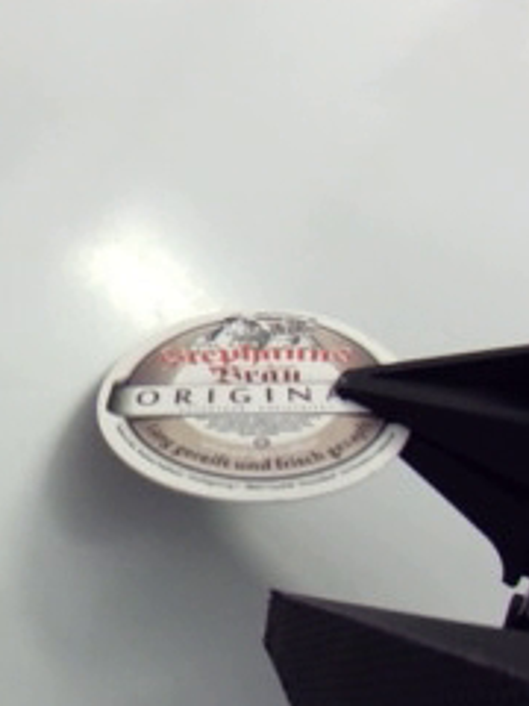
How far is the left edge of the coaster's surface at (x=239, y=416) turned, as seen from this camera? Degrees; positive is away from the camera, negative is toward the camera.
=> -2
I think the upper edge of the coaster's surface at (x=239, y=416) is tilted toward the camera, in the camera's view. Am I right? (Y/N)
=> N
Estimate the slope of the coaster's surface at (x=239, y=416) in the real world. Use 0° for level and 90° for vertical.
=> 32 degrees
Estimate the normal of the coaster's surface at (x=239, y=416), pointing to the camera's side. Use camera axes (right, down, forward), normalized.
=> x=0.06, y=-0.59, z=-0.80
